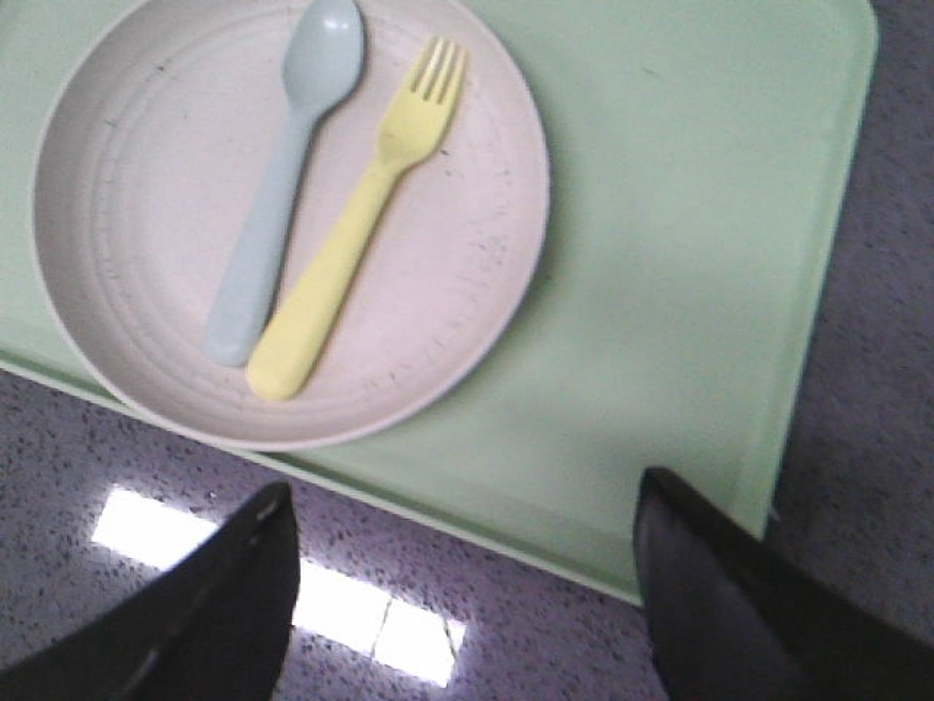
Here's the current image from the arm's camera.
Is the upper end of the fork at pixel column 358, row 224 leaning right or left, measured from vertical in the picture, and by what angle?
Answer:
29° right
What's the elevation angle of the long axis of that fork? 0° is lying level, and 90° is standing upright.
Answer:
3°
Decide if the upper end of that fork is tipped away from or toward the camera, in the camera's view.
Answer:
Away
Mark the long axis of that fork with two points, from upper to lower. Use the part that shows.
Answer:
column 457, row 44 and column 261, row 396
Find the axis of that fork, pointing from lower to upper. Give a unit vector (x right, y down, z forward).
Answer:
[0.44, -0.88, 0.18]
